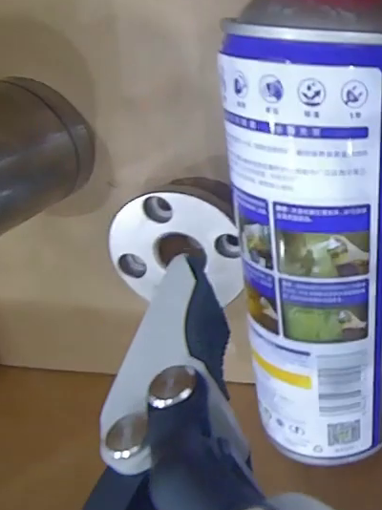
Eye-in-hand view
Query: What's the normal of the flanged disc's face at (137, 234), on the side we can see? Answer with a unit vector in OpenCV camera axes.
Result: [-0.36, 0.44, -0.82]
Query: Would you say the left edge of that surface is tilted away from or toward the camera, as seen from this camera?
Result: Away from the camera.
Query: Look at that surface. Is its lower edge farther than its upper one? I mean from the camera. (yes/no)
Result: Yes.
